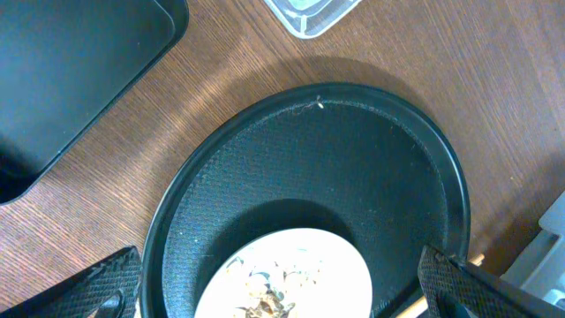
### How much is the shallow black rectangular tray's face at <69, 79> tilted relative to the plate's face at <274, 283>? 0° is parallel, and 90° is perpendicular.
4°.

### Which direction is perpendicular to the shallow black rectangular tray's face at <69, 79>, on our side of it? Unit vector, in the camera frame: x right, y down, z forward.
(0.31, 0.17, -0.94)

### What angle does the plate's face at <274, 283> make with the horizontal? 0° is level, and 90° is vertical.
3°.

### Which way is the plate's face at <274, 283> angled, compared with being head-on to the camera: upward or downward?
Downward.

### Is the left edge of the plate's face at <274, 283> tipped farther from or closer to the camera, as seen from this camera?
Closer to the camera.

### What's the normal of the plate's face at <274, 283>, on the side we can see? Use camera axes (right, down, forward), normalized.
(0.32, 0.10, -0.94)

